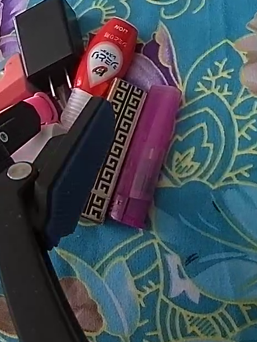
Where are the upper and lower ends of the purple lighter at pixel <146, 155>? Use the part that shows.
<168, 84> and <126, 225>
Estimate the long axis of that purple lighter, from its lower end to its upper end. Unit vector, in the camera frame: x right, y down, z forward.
(0.30, -0.94, 0.18)
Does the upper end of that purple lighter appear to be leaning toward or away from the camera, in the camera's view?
away
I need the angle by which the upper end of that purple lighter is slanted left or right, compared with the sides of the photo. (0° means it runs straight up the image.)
17 deg right
